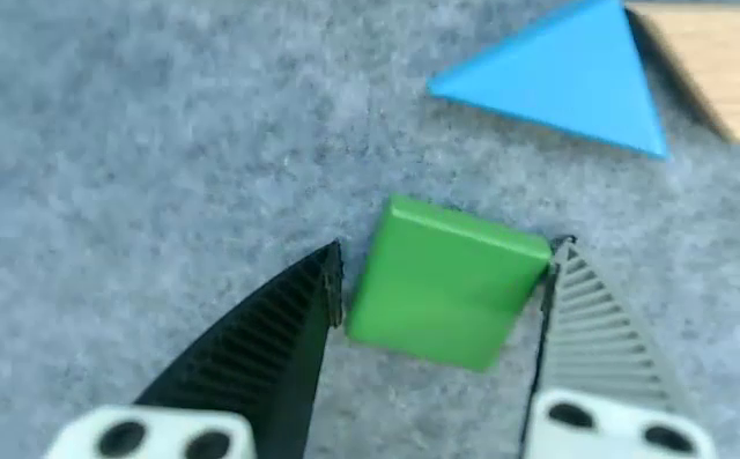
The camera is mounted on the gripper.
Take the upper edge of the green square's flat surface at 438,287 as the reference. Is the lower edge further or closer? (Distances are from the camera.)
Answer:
Further.
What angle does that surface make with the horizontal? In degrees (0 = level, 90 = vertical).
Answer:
1°.
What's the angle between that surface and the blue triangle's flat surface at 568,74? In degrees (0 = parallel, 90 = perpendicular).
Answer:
3°.
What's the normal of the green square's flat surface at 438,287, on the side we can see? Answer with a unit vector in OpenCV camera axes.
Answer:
x=0.00, y=0.50, z=-0.87
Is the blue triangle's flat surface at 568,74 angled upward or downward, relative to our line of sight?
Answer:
Down.
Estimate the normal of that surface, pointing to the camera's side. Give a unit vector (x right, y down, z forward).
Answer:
x=0.02, y=0.46, z=-0.89
